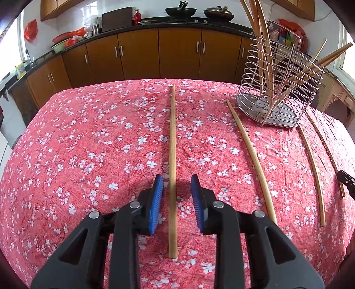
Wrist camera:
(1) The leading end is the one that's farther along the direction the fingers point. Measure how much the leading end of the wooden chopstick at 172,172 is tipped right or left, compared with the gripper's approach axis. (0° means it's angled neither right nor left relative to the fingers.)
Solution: Left by 1°.
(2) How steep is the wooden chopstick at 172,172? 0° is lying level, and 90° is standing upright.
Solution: 0°.
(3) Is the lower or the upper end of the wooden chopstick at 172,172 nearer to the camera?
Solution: Lower.
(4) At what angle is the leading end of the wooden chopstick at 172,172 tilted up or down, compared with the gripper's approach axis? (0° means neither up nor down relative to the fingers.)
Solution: Up by 35°.
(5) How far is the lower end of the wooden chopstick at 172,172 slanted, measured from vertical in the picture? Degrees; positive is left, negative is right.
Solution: 0
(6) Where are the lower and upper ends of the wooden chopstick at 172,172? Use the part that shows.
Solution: 172,258 and 173,84
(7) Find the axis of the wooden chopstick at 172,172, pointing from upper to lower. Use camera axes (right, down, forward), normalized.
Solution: x=0.02, y=0.77, z=-0.63
